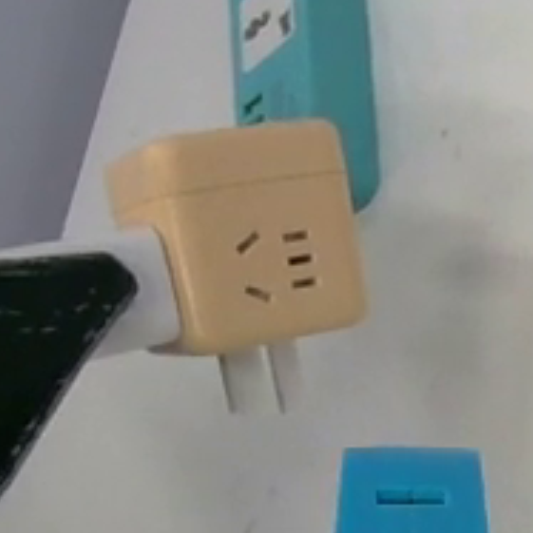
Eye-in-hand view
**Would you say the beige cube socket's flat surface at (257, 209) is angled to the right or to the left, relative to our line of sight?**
Right

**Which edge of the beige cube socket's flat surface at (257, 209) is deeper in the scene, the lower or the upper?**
Upper

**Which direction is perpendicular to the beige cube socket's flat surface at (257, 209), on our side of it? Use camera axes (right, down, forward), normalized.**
(0.36, -0.15, -0.92)

